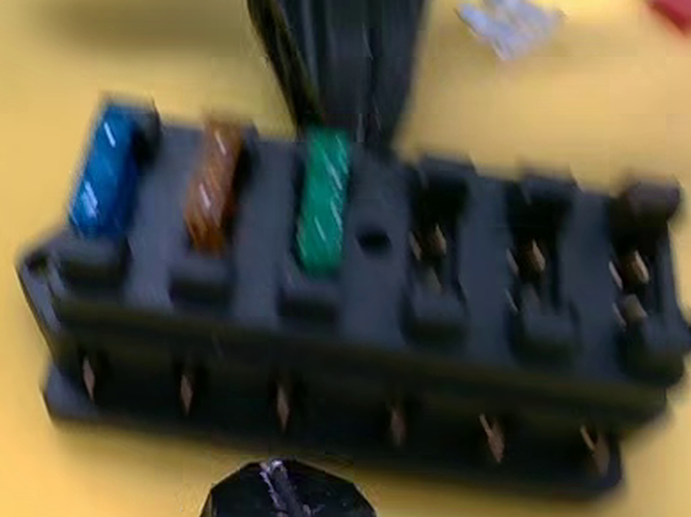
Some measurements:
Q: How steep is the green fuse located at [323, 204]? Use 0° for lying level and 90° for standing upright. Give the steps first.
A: Ends: upper [332, 131]; lower [315, 273]
Axis, lower to upper (right, down, forward): (0.06, -0.79, 0.61)
Up: (0.20, -0.59, -0.78)
Result: 0 degrees
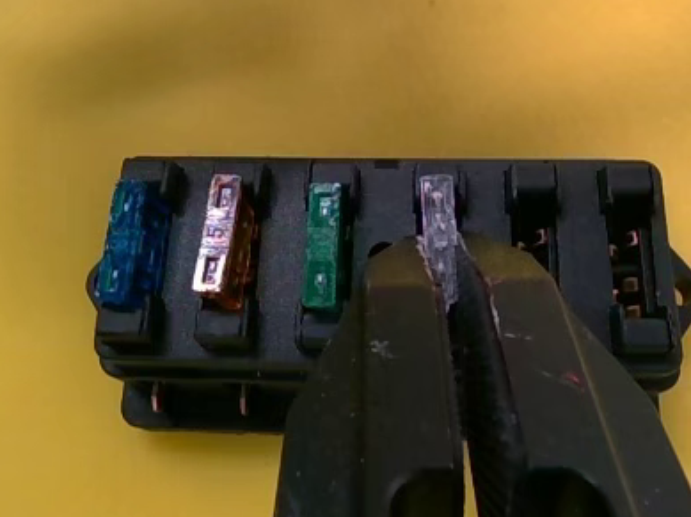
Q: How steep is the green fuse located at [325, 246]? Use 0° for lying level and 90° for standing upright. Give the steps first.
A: Ends: upper [328, 183]; lower [322, 310]
Axis, lower to upper (right, down, forward): (0.04, -0.94, 0.33)
Up: (-0.07, -0.28, -0.96)
Result: 3 degrees
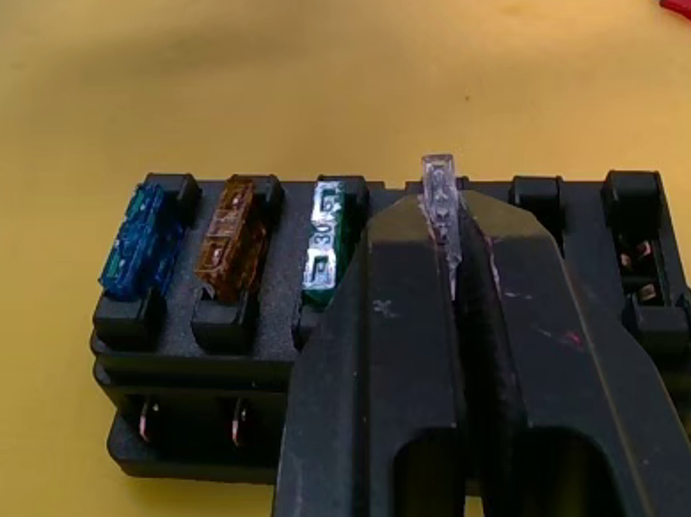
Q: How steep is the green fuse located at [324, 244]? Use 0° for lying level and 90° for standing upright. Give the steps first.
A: Ends: upper [333, 181]; lower [316, 309]
Axis, lower to upper (right, down, forward): (0.09, -0.81, 0.58)
Up: (-0.11, -0.56, -0.82)
Result: 2 degrees
